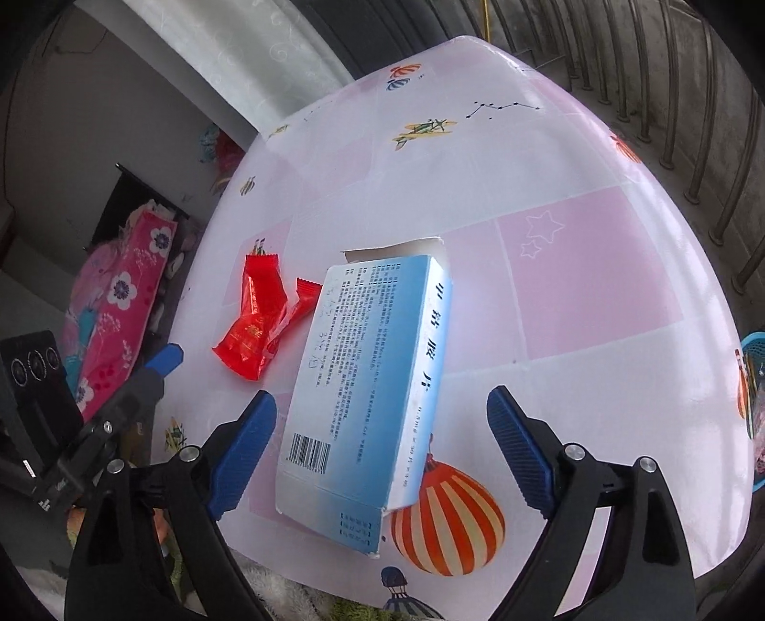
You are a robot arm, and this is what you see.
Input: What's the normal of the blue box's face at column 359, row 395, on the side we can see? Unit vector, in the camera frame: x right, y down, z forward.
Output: x=-0.50, y=-0.41, z=-0.76
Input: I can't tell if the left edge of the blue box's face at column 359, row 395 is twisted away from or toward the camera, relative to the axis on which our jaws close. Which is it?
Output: away from the camera
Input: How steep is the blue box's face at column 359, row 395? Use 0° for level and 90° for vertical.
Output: 2 degrees
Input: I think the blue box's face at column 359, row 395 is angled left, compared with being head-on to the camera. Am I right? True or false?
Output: true
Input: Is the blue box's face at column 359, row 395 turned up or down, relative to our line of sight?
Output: up
